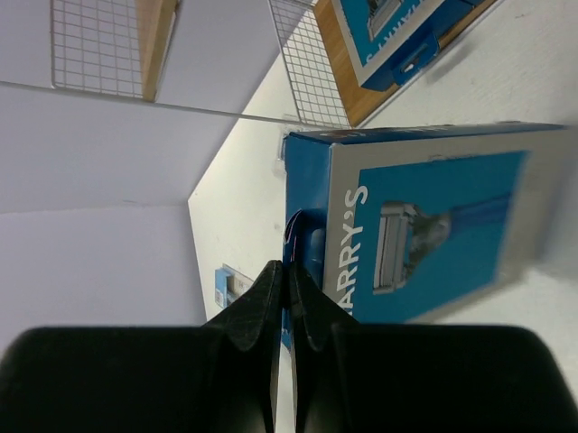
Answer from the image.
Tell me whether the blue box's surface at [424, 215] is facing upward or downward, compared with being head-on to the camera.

Downward.

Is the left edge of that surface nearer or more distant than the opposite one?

Nearer.

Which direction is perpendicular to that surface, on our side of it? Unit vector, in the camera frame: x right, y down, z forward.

x=0.53, y=0.31, z=-0.79

